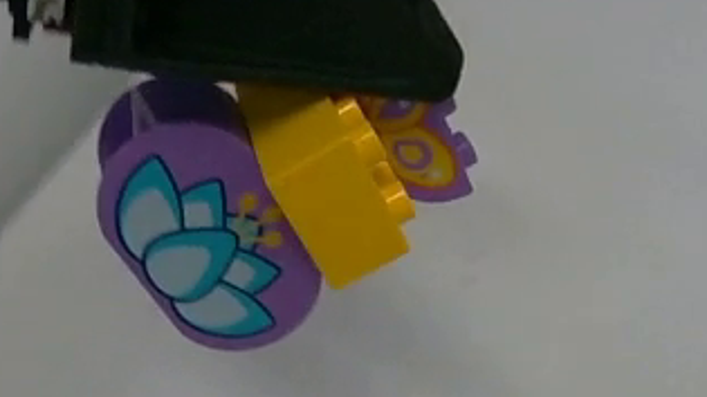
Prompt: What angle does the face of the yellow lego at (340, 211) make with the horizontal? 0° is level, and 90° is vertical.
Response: 68°

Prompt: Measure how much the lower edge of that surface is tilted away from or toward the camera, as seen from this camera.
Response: 23° away

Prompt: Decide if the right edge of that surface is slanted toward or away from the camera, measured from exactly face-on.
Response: Away

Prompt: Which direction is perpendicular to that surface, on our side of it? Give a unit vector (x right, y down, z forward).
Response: x=0.18, y=0.37, z=-0.91

